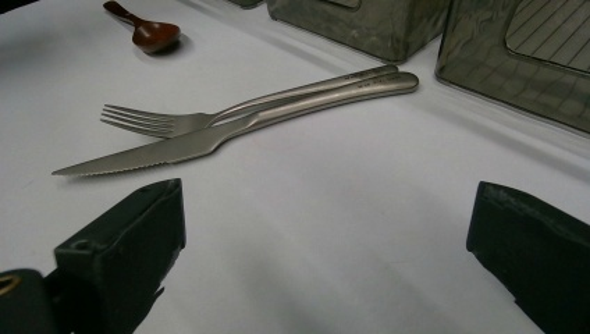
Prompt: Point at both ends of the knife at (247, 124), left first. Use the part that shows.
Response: (57, 184) and (416, 72)

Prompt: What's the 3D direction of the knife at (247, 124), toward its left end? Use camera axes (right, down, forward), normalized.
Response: x=-0.95, y=0.31, z=-0.09

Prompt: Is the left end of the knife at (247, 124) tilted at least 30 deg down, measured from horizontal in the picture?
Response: No

